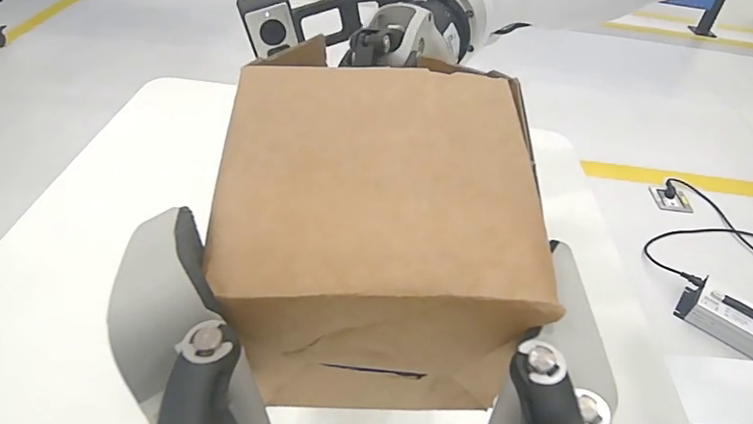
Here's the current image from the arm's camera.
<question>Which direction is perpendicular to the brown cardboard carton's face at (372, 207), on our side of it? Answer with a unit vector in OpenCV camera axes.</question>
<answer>[0.06, -0.51, -0.86]</answer>
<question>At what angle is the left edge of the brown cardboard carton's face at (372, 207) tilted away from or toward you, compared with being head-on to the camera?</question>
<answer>Toward by 4 degrees.</answer>
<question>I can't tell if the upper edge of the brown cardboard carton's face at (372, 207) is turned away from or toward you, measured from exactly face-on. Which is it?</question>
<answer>Away.</answer>
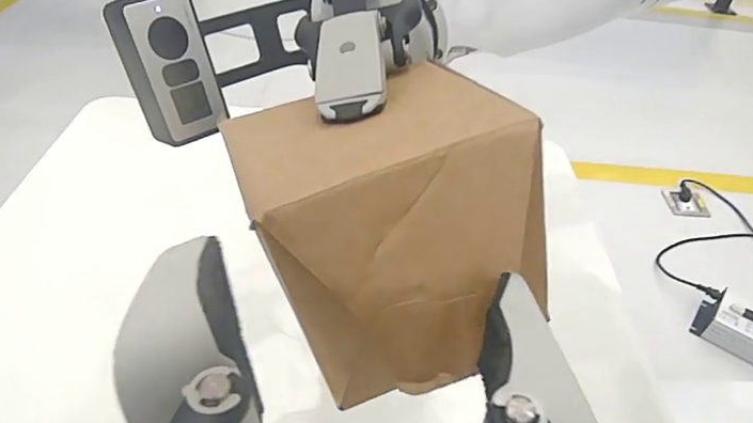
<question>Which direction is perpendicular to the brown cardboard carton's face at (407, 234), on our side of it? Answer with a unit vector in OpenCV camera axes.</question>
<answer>[0.29, 0.20, -0.94]</answer>
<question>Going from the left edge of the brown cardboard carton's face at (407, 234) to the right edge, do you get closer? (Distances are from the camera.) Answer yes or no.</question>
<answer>No.</answer>
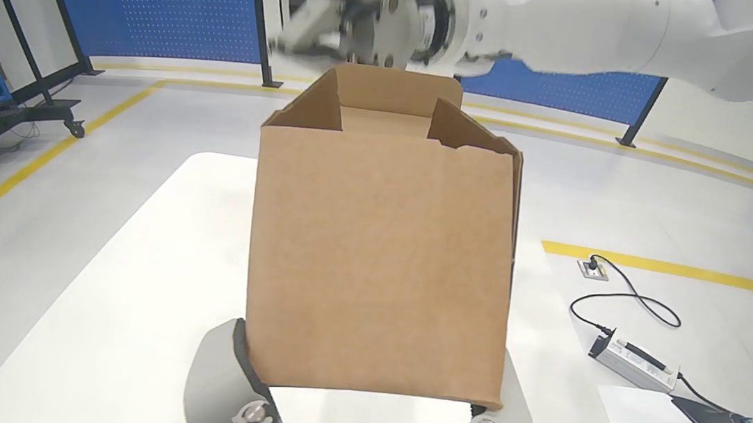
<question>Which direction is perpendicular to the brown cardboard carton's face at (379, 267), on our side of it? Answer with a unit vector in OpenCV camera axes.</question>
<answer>[0.00, -0.42, -0.91]</answer>
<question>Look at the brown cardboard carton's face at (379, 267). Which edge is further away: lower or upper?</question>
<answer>Upper.</answer>
